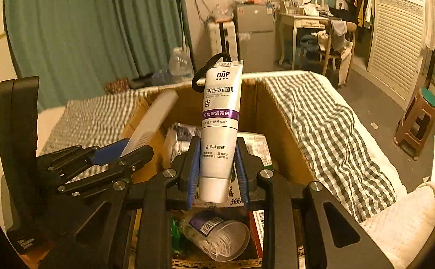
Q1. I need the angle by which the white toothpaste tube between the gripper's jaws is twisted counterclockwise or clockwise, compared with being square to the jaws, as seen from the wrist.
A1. Clockwise by 6 deg.

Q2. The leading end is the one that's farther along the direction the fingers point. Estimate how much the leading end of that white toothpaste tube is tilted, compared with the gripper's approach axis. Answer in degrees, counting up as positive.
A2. 52

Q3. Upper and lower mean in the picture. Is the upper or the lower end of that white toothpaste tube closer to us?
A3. Lower.

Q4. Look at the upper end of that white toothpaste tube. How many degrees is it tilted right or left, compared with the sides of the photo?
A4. Right by 5 deg.

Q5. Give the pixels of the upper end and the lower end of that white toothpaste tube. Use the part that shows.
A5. (224, 59) and (212, 203)

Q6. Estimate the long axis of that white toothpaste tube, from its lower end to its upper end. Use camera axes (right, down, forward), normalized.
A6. (0.08, -0.98, 0.18)

